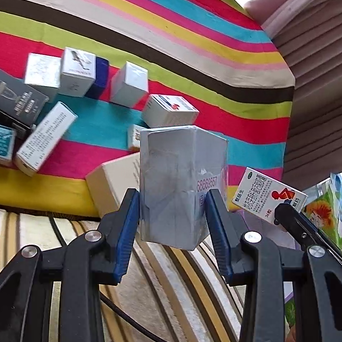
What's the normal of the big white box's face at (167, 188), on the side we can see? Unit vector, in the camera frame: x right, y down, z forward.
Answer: x=-0.39, y=0.05, z=-0.92
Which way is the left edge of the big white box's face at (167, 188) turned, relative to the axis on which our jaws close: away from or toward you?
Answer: Away
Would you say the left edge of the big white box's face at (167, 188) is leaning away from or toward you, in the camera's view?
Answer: Away
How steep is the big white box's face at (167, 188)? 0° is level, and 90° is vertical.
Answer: 67 deg
